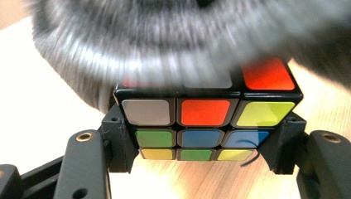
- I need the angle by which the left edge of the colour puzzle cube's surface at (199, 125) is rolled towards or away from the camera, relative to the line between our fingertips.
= Away from the camera by 3 deg.
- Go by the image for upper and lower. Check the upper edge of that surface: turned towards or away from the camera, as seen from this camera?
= Towards the camera.
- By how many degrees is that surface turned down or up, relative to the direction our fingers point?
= Down by 29 deg.
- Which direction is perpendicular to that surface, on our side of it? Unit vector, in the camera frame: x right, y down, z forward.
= [-0.04, 0.72, -0.69]
